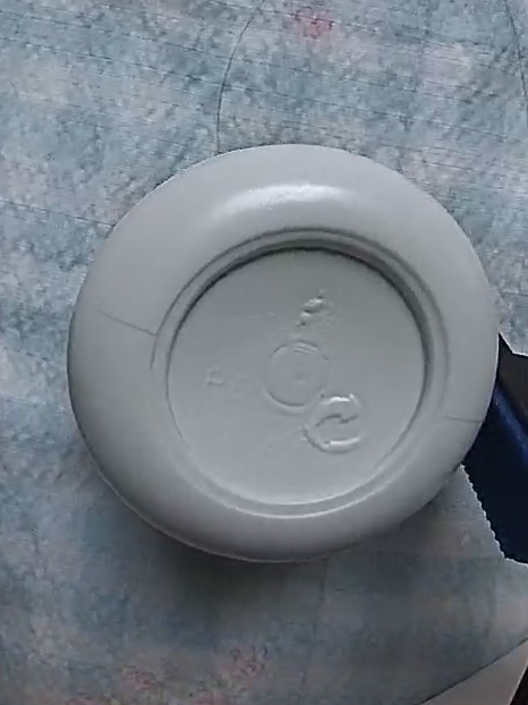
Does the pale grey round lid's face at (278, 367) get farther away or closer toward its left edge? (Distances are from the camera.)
closer
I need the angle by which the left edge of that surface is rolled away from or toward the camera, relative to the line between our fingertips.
3° toward
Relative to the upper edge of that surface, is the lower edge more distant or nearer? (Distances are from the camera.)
more distant
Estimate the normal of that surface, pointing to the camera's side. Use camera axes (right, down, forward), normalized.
x=0.14, y=0.19, z=-0.97
